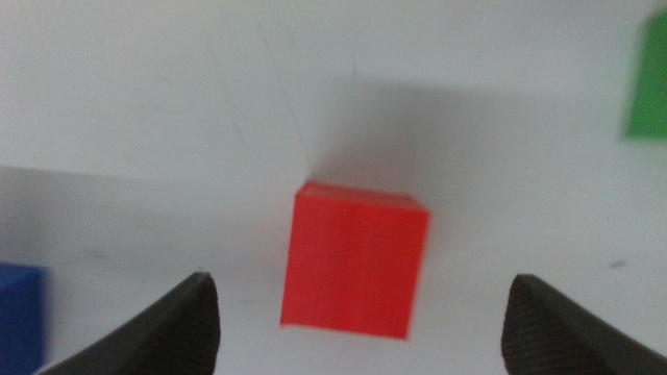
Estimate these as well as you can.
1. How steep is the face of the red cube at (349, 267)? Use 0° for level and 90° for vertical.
4°
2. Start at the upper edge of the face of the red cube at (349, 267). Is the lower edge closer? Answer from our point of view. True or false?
false
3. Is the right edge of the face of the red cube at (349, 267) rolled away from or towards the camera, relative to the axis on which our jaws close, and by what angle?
away from the camera by 3°
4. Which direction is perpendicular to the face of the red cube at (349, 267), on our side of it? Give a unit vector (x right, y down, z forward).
x=0.05, y=0.16, z=-0.99
